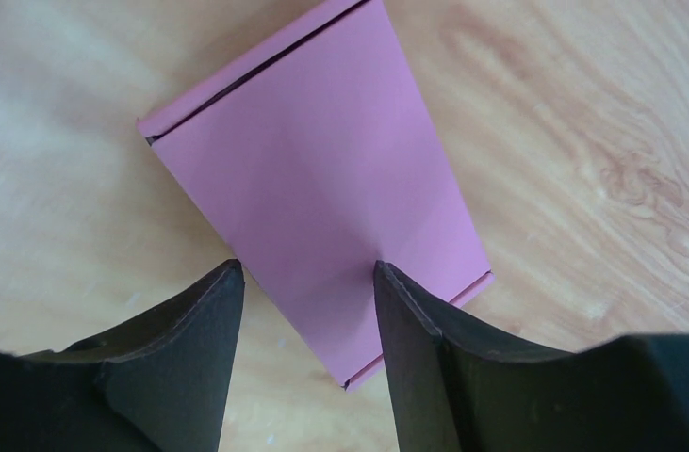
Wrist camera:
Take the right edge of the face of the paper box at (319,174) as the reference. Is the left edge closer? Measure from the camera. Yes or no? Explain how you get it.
Normal (right, down, forward): (0.37, 0.34, -0.87)
Result: yes

